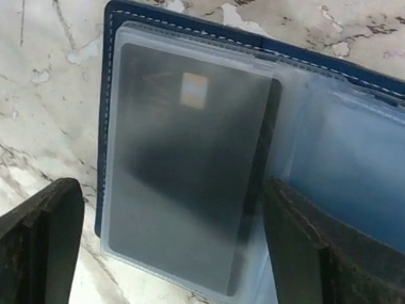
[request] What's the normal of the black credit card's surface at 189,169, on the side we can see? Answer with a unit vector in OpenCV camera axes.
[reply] [-0.37, 0.38, -0.85]
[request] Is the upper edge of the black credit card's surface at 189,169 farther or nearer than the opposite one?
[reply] nearer
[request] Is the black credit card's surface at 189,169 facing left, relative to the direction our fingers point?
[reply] yes
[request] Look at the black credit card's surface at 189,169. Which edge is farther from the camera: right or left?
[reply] the left edge
